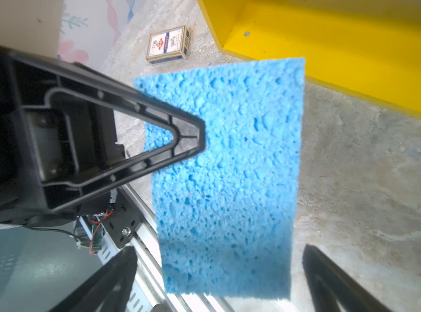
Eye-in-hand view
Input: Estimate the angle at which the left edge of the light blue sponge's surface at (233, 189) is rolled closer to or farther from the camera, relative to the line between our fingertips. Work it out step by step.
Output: Normal (right, down, forward): [-0.15, 0.22, -0.96]
Line between the fingertips: [1.00, 0.00, -0.04]
Result: 6° farther
